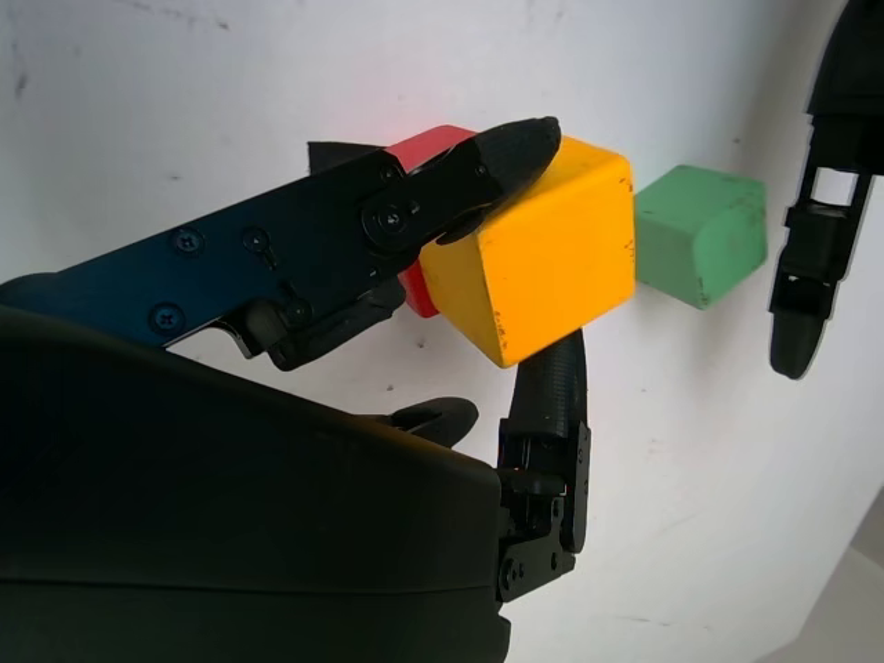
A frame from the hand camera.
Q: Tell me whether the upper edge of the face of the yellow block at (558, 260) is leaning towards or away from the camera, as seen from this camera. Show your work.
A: Normal (right, down, forward): [0.45, 0.39, -0.80]
Result: Towards the camera.
